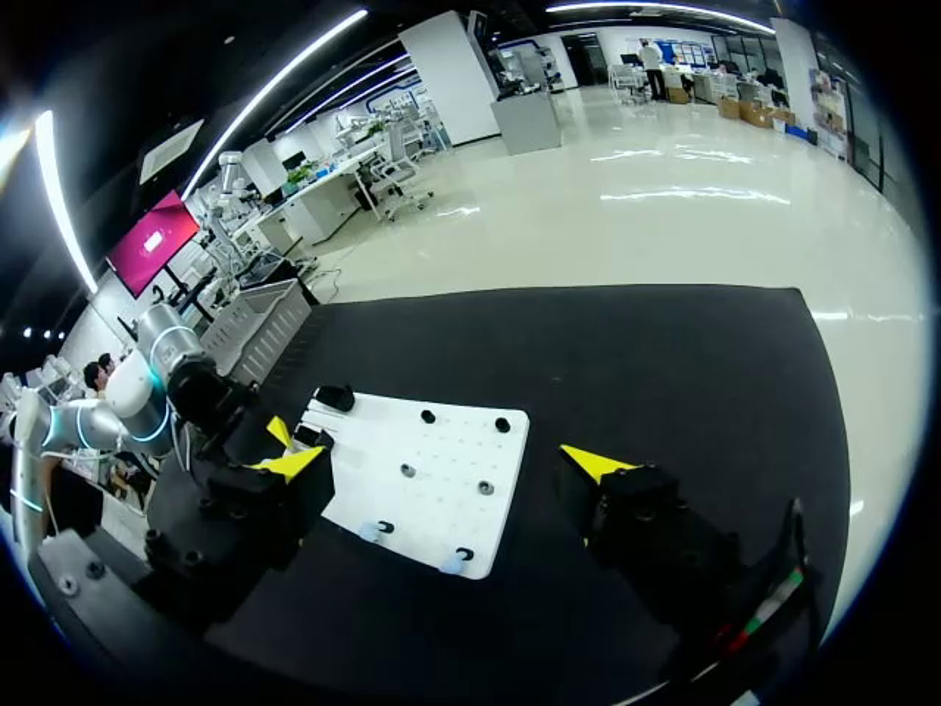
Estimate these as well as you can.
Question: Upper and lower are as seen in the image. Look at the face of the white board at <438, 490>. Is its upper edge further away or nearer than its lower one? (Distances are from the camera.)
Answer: Further away.

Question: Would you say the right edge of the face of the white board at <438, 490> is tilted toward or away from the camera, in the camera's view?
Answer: Toward.

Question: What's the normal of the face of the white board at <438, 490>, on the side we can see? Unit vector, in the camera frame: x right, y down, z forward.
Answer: (-0.32, -0.61, -0.72)

